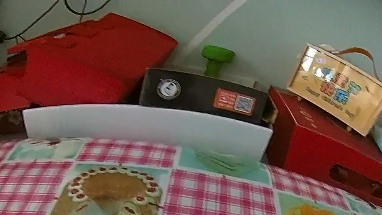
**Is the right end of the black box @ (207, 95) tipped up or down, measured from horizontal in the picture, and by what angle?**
Down by 12°

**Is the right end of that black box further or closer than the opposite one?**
Further

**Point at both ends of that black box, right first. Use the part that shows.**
(271, 113) and (142, 85)

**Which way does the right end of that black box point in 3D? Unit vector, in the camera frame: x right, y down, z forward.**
(0.97, 0.21, 0.09)

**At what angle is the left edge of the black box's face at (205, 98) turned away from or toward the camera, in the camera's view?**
Toward the camera by 8°

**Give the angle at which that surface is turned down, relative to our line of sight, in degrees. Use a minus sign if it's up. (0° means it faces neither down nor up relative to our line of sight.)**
0

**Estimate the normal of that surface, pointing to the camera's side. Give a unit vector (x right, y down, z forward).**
(0.09, 0.04, -1.00)

